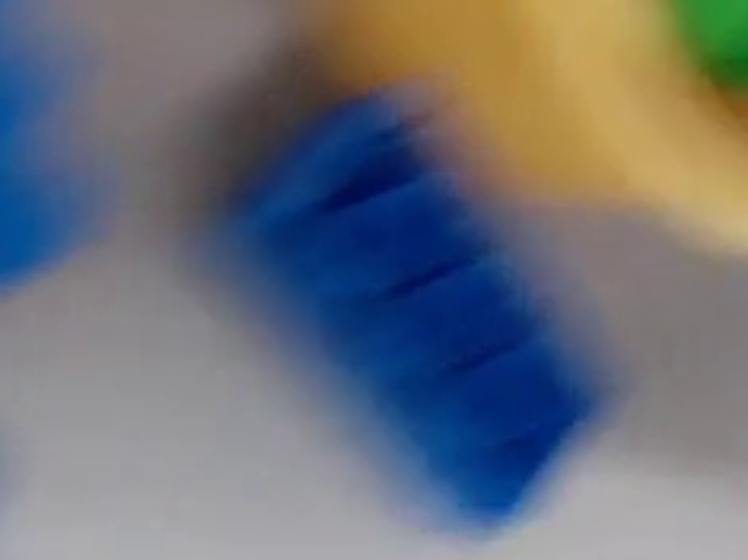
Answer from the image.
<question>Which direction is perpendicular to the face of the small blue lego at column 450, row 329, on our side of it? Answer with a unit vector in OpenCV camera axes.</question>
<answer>[0.54, 0.00, -0.84]</answer>
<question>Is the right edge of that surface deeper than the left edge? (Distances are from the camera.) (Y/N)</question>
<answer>Y</answer>
